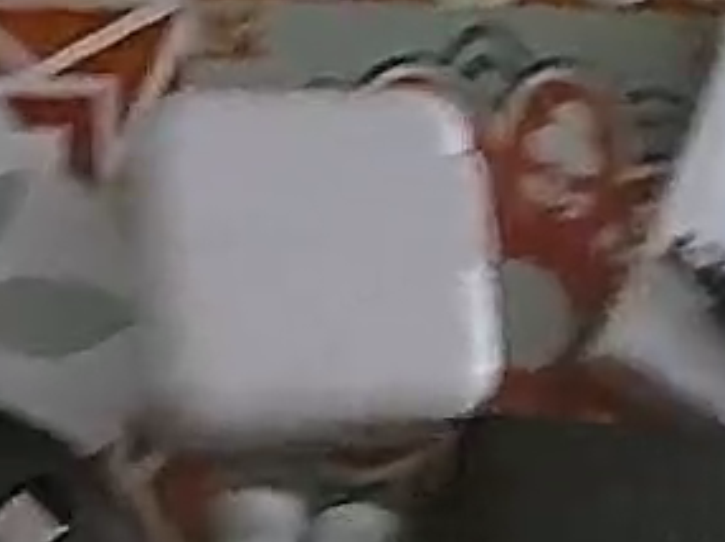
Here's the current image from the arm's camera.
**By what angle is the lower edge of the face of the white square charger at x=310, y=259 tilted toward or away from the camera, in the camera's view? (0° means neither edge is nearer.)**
17° toward the camera.

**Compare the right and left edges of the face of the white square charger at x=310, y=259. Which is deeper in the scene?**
The right edge.

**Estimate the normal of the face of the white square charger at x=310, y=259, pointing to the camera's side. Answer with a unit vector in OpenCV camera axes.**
(0.23, -0.27, -0.93)

